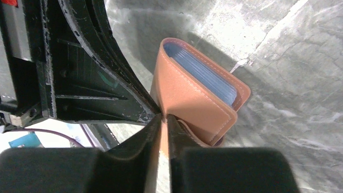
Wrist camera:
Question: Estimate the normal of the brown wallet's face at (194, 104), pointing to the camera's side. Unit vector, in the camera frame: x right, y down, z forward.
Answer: [-0.67, 0.36, -0.65]

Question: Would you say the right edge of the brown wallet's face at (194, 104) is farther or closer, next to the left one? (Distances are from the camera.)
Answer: closer

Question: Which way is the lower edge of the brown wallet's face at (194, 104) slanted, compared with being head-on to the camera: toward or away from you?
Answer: away from me

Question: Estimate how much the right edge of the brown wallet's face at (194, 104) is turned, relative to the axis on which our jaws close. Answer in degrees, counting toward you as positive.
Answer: 42

